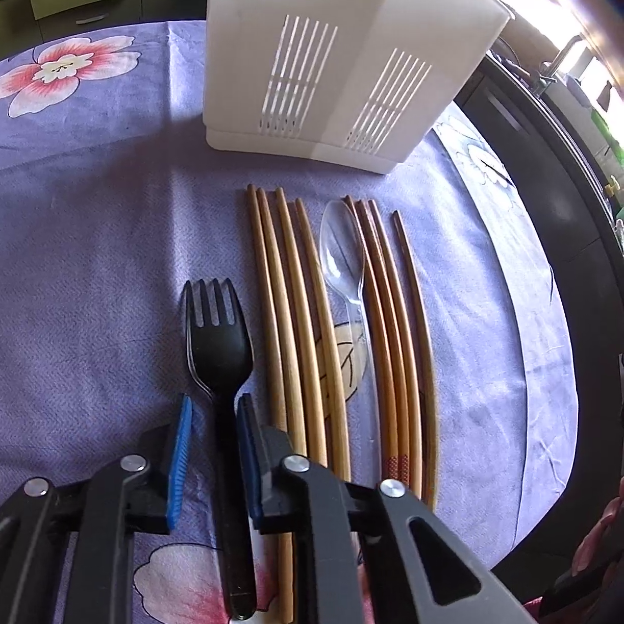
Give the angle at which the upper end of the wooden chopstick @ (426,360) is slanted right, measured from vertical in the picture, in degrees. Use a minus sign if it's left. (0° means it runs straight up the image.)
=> -6
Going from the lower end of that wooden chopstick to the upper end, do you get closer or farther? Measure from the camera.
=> Farther
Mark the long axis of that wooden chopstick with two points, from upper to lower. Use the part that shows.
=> (394,211) and (426,511)
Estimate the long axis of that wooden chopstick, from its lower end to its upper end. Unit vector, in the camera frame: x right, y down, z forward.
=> (-0.08, -0.95, 0.31)
